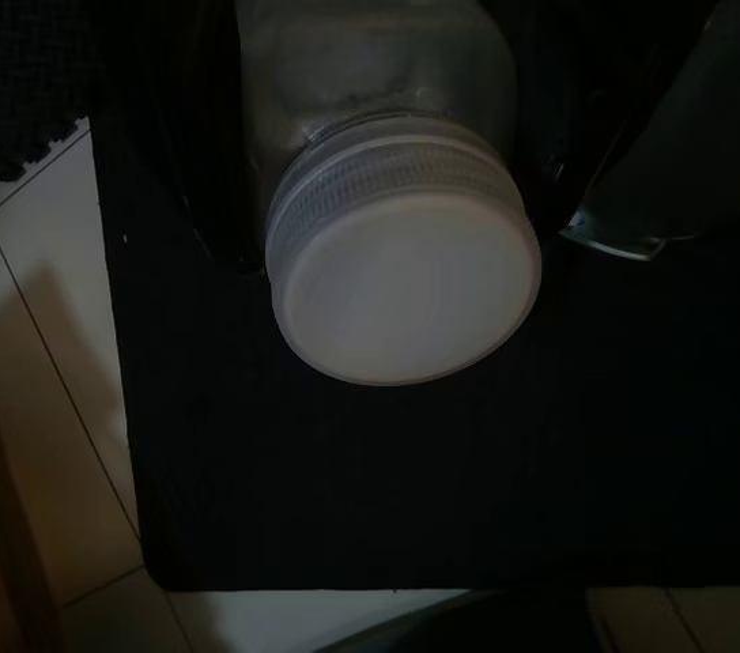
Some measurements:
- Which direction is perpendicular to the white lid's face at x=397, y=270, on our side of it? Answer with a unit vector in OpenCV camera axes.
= [0.14, 0.62, -0.77]
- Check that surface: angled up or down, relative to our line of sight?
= Down.
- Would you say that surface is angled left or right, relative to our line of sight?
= Right.
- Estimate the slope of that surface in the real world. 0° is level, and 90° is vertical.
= 43 deg.
